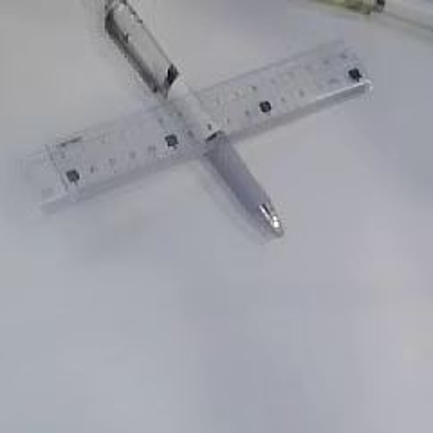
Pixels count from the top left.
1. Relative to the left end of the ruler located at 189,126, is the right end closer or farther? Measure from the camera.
farther
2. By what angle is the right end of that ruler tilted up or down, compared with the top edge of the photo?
up by 20°
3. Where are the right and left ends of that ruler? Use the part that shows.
365,60 and 30,185
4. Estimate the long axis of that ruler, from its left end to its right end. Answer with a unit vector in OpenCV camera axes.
[0.89, -0.32, 0.32]
